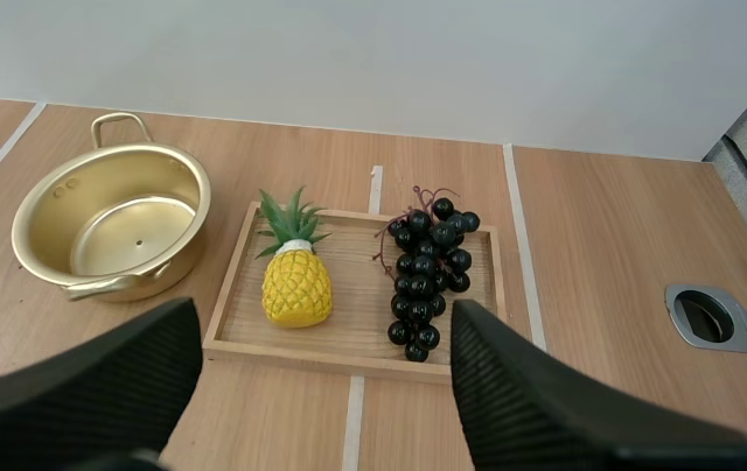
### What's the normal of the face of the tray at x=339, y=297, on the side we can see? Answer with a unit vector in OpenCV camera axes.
x=0.05, y=-0.56, z=-0.83

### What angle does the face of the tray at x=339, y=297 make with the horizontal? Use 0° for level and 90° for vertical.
0 degrees.

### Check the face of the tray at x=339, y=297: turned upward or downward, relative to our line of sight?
Up.

